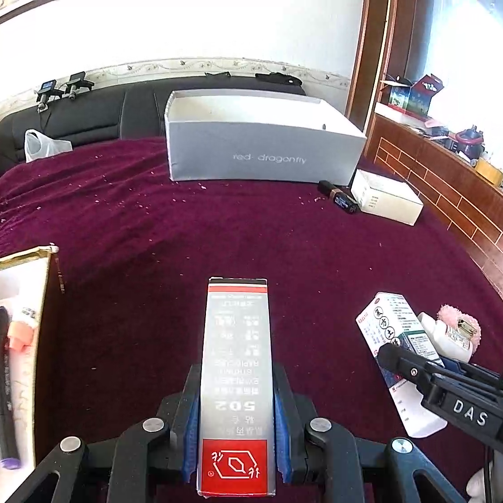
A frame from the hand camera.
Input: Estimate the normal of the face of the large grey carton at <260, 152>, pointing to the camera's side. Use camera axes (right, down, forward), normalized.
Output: x=0.16, y=0.76, z=-0.63
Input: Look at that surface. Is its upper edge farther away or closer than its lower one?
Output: closer
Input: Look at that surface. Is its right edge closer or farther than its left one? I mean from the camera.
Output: farther
